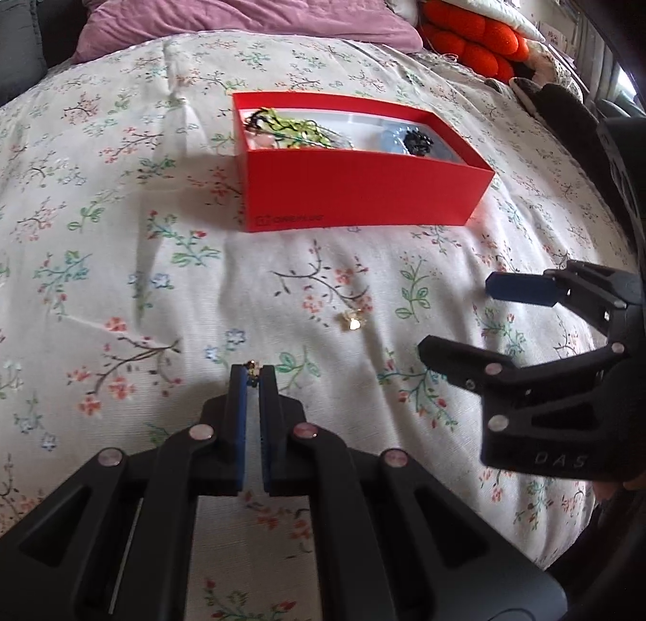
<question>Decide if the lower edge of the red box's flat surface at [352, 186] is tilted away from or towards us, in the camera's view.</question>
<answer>away from us</answer>
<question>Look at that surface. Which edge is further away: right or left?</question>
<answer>the right edge</answer>
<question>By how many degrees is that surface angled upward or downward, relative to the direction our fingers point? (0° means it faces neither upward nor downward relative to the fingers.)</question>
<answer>42° downward</answer>
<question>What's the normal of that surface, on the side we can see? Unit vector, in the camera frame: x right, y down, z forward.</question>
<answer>x=0.24, y=0.85, z=-0.46</answer>
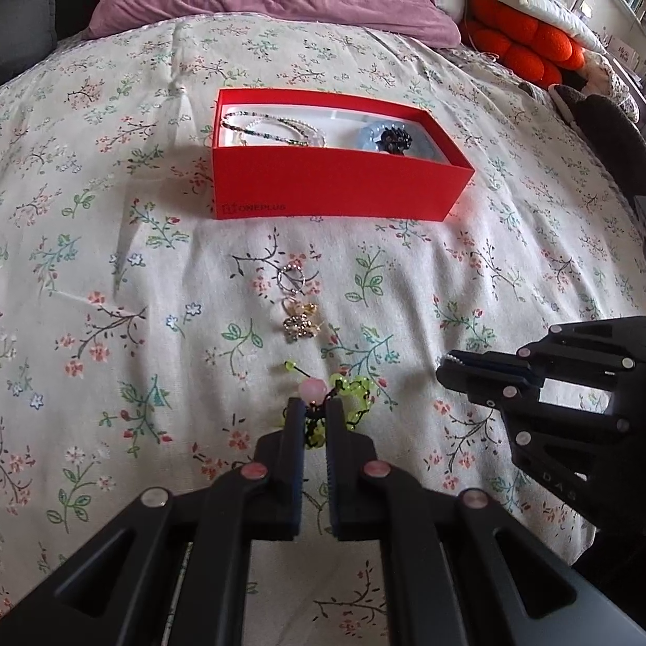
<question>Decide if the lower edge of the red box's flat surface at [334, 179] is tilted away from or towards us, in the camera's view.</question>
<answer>away from us</answer>
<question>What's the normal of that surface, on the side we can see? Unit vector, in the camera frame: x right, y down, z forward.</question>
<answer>x=0.19, y=0.88, z=-0.43</answer>
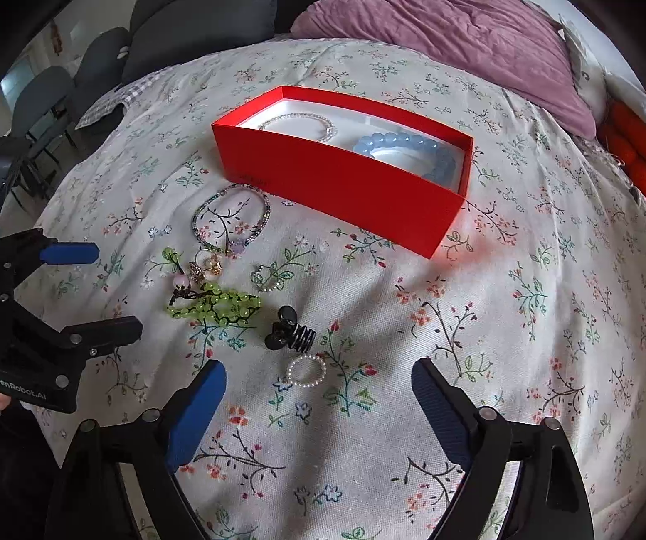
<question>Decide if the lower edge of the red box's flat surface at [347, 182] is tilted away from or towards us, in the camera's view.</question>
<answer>away from us</answer>
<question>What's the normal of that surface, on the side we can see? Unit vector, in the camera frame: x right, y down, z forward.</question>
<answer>x=-0.48, y=0.74, z=-0.48</answer>
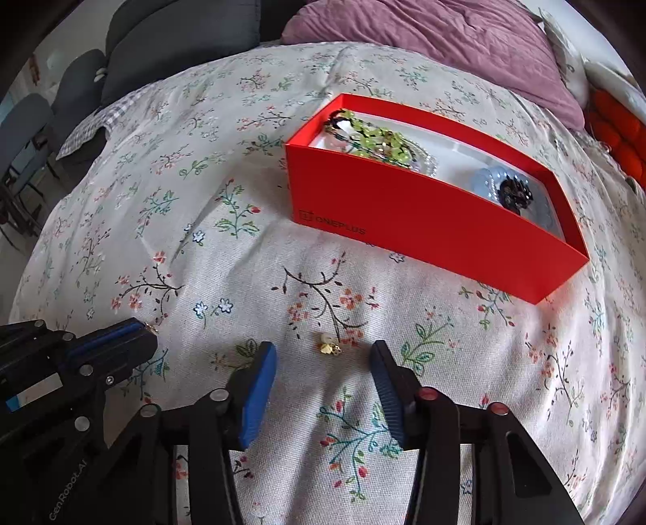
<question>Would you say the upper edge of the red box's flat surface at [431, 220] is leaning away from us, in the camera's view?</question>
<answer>no</answer>
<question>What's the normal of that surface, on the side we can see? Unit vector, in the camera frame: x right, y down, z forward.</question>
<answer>x=-0.36, y=0.76, z=-0.54</answer>
